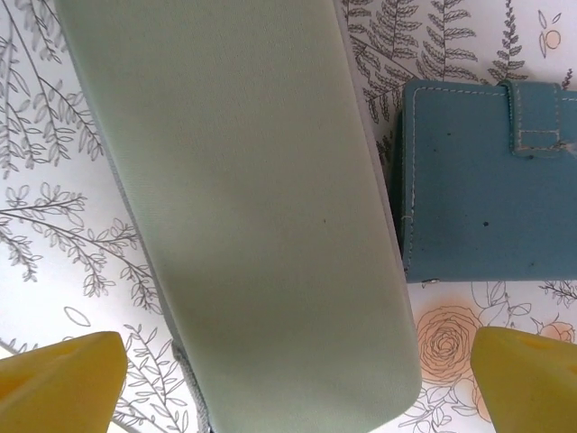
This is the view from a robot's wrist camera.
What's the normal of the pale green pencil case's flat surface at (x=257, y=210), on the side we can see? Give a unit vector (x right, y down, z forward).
[0.12, 0.13, -0.98]

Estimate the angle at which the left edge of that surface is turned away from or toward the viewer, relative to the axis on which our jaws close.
8 degrees toward the viewer.

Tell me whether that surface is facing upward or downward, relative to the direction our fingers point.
Upward.

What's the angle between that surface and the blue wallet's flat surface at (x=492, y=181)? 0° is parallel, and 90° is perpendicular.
2 degrees.

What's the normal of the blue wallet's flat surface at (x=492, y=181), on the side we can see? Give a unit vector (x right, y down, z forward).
[0.12, 0.09, -0.99]

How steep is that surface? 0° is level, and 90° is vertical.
1 degree.

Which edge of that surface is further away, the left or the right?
The right edge.

